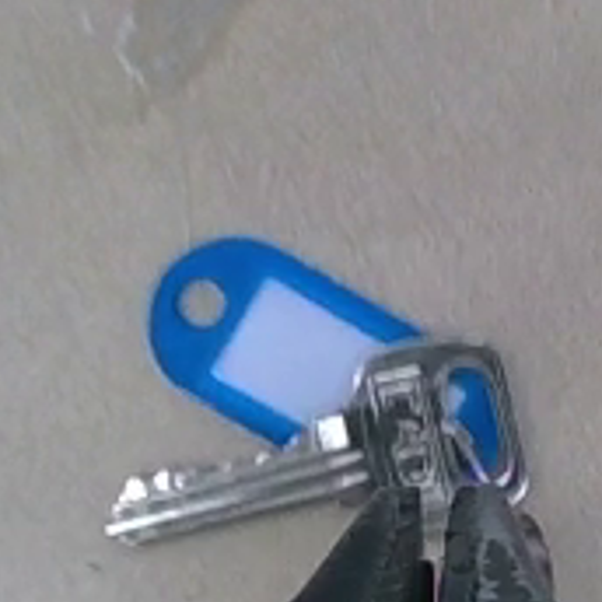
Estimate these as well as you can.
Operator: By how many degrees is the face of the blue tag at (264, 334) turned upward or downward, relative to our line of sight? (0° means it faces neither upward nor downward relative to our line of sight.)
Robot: Up by 7°.
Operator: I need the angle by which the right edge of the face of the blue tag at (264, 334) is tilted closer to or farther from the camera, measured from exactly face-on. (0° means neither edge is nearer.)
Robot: Closer by 1°.
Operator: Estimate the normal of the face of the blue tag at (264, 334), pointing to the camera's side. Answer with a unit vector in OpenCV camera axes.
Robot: [0.01, -0.15, -0.99]
